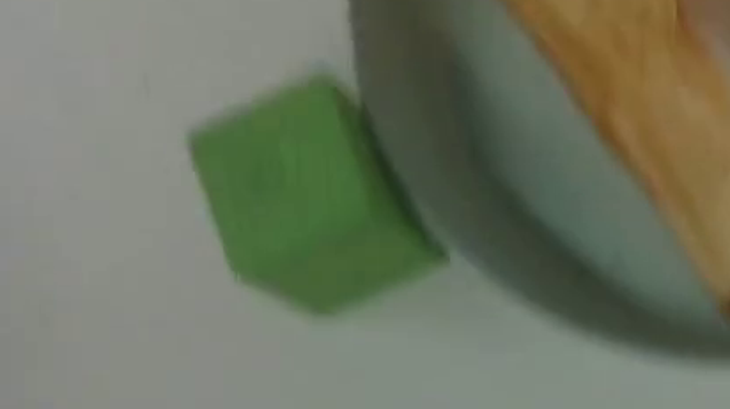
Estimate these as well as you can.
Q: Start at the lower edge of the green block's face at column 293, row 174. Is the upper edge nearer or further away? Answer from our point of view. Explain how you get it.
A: Normal (right, down, forward): x=-0.44, y=-0.30, z=-0.85
Result: further away
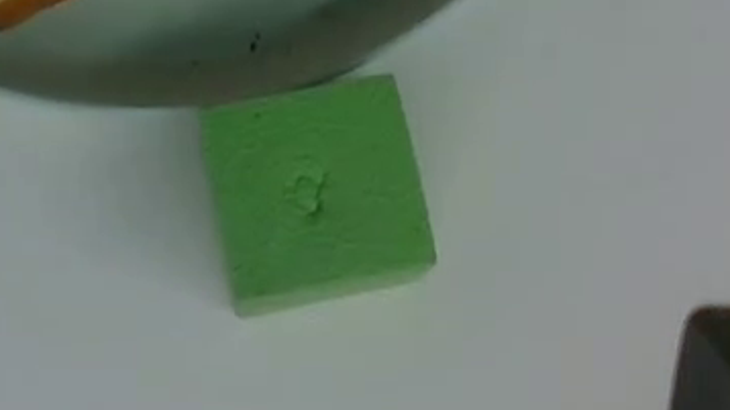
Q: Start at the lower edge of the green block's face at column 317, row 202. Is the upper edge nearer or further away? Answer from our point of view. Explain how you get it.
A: Normal (right, down, forward): x=0.09, y=-0.16, z=-0.98
Result: further away
